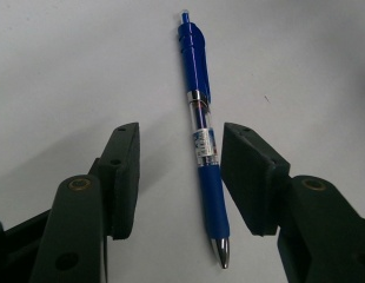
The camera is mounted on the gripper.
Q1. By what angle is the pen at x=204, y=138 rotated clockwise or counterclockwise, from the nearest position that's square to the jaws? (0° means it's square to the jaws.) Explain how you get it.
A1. Ends: upper x=187, y=10; lower x=221, y=268
Axis, lower to upper (right, down, forward): x=-0.12, y=-0.98, z=0.15
Fingers: x=-0.07, y=-0.30, z=0.95
Result: CCW by 7 deg

